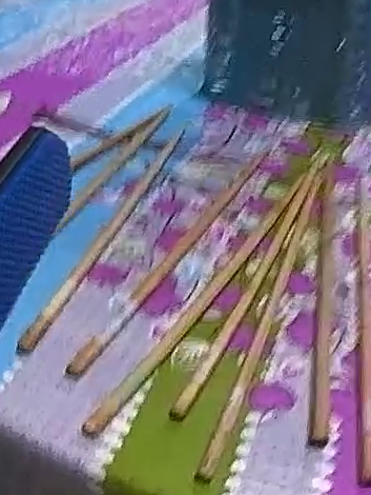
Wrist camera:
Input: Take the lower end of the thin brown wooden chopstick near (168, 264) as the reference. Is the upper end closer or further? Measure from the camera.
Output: further
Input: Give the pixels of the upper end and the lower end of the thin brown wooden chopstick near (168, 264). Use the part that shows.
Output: (265, 149) and (69, 375)
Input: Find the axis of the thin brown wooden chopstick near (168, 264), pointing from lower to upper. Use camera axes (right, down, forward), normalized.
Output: (0.46, -0.55, 0.70)
